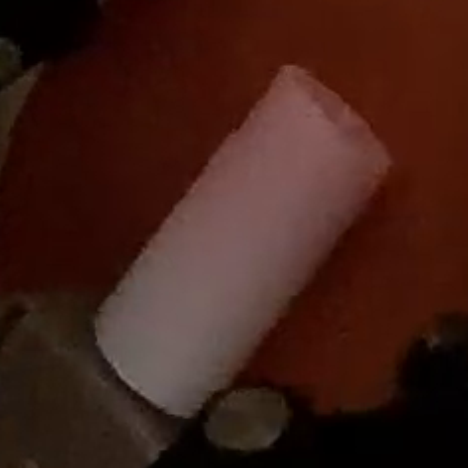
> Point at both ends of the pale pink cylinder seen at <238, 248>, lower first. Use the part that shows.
<133, 392> and <350, 107>
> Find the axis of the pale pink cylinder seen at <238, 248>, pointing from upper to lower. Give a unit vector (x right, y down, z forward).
[-0.61, 0.72, 0.32]
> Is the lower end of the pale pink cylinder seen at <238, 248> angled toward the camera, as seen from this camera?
no
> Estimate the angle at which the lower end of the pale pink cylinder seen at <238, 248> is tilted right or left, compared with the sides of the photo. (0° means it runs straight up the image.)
left by 37°
